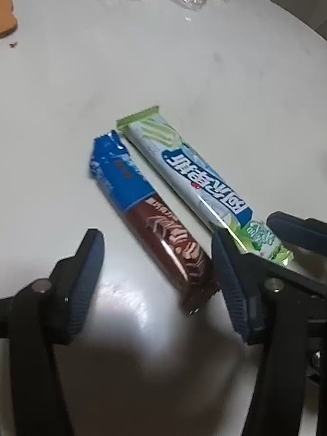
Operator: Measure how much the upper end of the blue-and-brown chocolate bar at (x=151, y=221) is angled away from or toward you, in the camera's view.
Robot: away from me by 14 deg
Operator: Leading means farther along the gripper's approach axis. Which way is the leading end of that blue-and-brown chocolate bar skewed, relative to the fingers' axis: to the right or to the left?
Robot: to the left
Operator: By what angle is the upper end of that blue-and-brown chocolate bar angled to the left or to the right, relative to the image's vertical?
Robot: to the left by 37 deg
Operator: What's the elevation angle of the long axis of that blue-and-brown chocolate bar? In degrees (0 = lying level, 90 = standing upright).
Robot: 0 deg
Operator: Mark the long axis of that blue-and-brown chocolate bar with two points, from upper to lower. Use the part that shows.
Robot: (x=93, y=139) and (x=212, y=299)
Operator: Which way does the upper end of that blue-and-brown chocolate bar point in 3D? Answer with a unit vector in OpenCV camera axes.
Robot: x=-0.59, y=-0.78, z=0.20
